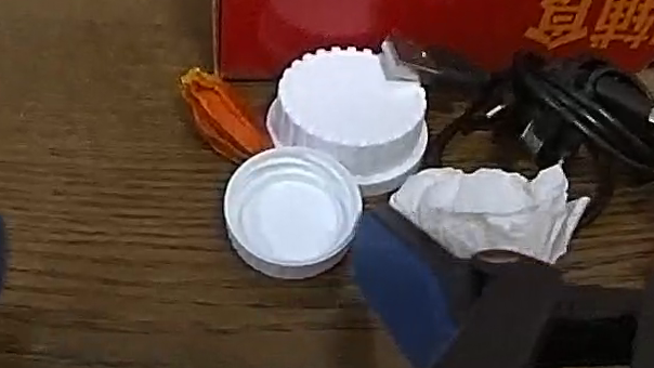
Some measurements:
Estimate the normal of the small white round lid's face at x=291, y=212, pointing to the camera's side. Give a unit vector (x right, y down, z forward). (0.11, -0.51, -0.85)
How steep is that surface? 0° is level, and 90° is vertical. 13 degrees.
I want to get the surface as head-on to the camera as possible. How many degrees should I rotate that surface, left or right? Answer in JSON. {"turn": "left", "degrees": 5}
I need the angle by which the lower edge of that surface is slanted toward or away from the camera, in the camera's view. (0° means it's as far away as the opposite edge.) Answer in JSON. {"direction": "toward", "degrees": 29}
